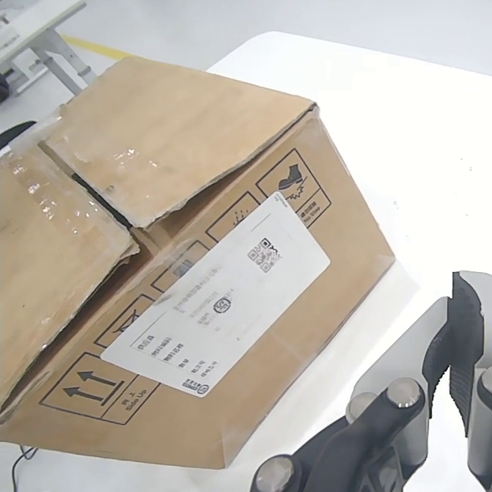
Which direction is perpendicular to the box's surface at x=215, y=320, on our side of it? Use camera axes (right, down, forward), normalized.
x=0.49, y=0.32, z=-0.81
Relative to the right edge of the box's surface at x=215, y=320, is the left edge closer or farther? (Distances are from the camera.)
Closer.
